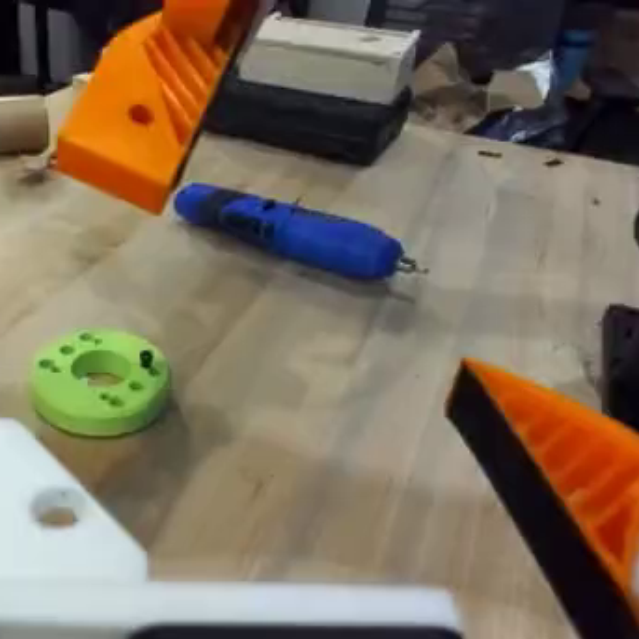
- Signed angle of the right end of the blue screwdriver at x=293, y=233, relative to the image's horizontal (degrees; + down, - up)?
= 17
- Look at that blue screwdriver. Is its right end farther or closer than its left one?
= Closer.
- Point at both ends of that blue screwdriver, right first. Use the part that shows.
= x=417, y=272 and x=176, y=196
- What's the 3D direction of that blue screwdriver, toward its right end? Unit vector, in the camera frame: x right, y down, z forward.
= [0.90, 0.35, -0.27]
